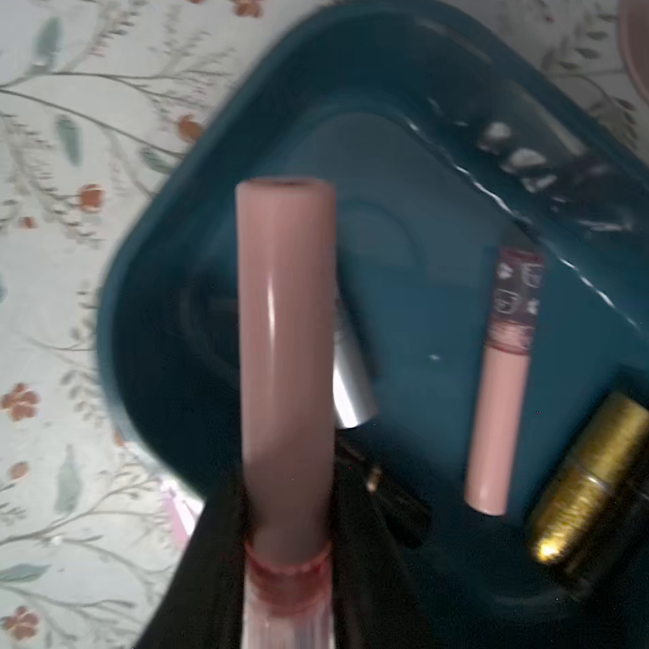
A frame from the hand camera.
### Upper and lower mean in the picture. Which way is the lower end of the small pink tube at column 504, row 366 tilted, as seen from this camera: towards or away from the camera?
Away from the camera.

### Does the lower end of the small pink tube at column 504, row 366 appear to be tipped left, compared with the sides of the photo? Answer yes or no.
Yes.

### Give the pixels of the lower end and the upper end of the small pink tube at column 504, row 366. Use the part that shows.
column 482, row 513 and column 525, row 232

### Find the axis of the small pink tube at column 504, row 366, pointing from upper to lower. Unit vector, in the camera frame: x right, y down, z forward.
x=-0.15, y=0.97, z=0.20

